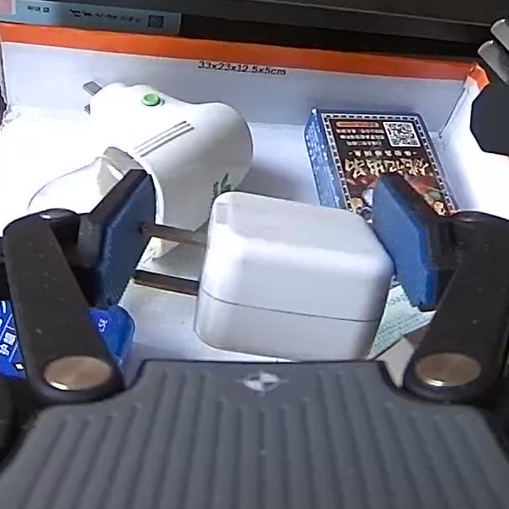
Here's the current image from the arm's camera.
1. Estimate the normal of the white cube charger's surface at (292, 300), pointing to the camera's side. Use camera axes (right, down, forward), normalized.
x=-0.09, y=0.43, z=-0.90
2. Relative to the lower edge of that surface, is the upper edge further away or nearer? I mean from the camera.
Nearer.
